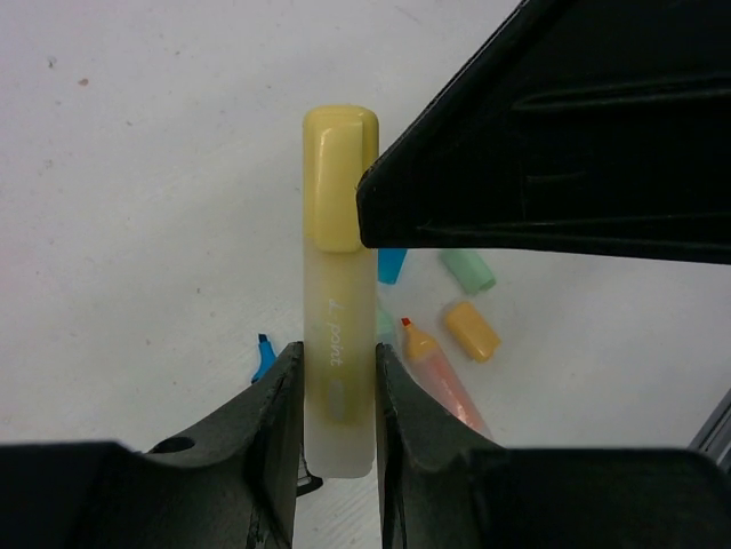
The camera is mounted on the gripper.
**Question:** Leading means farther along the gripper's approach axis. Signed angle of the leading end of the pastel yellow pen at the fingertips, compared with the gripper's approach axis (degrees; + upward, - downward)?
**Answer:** 48

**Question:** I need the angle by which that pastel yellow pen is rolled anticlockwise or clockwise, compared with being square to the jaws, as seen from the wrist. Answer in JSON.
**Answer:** {"direction": "anticlockwise", "degrees": 2}

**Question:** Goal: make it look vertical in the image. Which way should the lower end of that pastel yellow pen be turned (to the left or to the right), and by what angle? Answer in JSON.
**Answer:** {"turn": "left", "degrees": 1}

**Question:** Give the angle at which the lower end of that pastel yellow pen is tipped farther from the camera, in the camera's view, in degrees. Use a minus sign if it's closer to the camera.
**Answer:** 10

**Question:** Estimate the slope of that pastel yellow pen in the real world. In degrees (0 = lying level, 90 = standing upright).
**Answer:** 24 degrees

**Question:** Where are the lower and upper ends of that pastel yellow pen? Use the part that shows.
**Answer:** x=342, y=478 and x=332, y=105

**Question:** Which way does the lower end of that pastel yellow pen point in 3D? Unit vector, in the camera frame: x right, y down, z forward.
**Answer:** (0.02, 0.99, 0.11)

